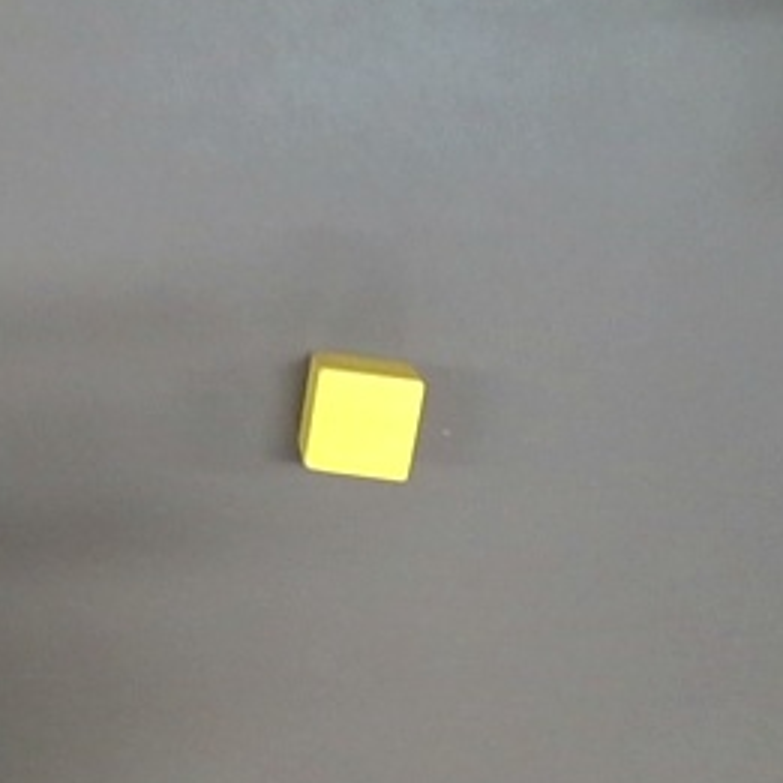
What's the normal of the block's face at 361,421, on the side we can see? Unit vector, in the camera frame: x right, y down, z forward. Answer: [0.04, 0.17, -0.98]
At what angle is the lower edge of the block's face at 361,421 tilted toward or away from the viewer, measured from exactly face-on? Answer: away from the viewer by 11 degrees
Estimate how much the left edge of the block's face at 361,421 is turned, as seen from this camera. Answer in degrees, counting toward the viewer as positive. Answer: 1
